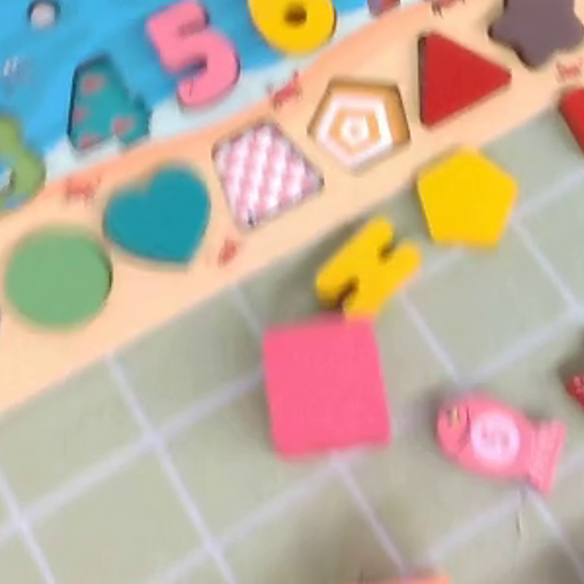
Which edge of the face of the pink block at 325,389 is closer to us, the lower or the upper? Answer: lower
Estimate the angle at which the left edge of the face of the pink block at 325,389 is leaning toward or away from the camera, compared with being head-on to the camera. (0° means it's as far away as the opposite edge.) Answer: 4 degrees away
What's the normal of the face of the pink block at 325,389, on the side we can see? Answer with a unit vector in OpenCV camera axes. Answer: [-0.10, -0.23, -0.97]
